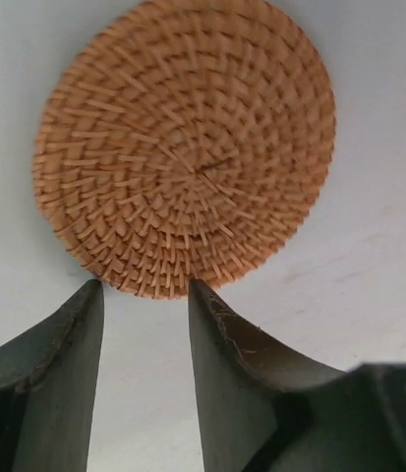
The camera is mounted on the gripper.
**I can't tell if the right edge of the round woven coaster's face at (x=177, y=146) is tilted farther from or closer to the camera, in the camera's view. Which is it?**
Farther.

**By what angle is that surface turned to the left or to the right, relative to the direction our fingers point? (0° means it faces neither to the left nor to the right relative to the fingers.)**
Right by 16 deg.

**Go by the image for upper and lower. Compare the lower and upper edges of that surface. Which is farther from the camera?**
Lower.

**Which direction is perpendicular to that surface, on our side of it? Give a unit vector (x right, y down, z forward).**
[0.37, 0.48, -0.79]

